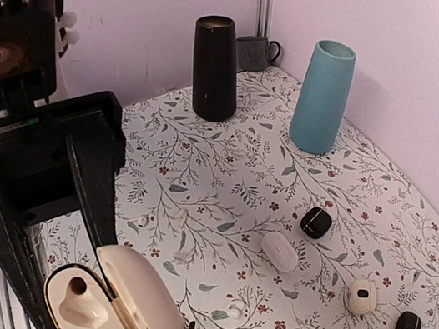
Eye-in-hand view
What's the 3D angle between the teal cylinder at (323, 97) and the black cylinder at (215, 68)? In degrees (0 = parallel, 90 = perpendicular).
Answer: 1°
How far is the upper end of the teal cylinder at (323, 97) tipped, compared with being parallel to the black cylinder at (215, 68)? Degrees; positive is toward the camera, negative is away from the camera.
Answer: 0
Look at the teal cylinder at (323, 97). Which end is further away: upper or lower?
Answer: Lower
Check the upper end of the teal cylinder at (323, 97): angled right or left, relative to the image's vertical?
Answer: Right
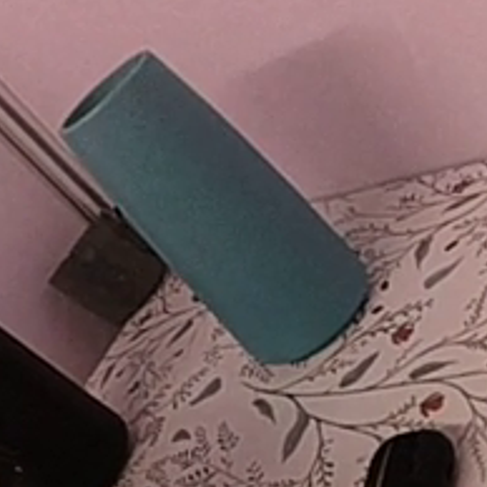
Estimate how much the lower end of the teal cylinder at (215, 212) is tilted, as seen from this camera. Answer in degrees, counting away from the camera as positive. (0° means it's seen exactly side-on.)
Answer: 17
